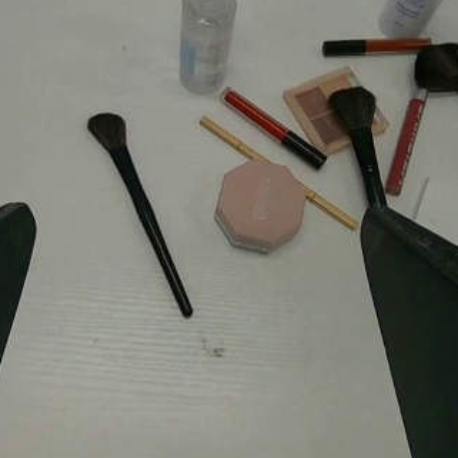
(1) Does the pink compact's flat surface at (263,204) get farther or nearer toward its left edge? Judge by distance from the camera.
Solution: Nearer.
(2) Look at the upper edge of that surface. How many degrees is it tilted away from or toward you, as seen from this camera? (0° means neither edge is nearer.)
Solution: Away by 20°.
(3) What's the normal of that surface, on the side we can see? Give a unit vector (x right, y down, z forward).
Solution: (0.09, -0.30, -0.95)
